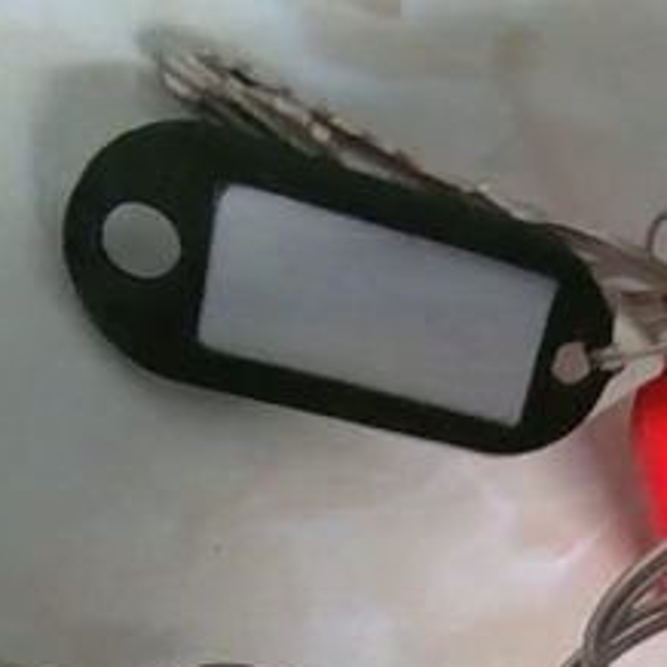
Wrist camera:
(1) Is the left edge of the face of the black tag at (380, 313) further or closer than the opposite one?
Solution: closer
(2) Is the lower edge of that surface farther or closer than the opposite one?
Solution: farther
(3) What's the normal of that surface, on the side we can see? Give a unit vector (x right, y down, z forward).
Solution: x=0.16, y=0.26, z=-0.95
